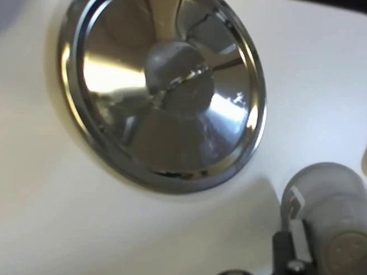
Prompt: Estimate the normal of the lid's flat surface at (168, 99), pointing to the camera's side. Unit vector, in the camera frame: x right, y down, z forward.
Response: (0.46, -0.21, -0.87)

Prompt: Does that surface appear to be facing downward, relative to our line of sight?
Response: No.

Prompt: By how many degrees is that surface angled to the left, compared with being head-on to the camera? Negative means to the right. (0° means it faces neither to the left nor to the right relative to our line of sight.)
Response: -26

